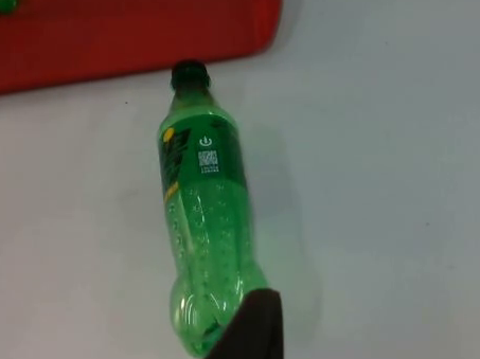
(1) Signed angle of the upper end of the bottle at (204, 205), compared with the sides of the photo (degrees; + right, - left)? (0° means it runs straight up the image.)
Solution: -5
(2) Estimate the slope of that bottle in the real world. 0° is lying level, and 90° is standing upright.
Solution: 3°.
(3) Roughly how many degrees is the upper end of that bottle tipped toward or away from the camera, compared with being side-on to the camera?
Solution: Away from the camera by 34°.
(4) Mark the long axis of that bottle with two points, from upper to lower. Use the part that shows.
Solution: (190, 60) and (218, 354)
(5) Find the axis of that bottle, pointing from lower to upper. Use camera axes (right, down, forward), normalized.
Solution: [-0.11, -0.82, 0.56]
